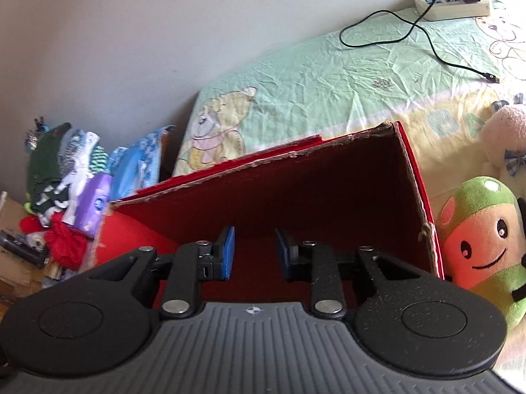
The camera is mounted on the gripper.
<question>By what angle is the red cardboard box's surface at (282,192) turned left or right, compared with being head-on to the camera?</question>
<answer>left by 1°</answer>
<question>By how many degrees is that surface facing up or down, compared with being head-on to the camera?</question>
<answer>down by 59°</answer>
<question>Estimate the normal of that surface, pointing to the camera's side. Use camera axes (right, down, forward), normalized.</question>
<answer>(-0.05, 0.86, -0.50)</answer>
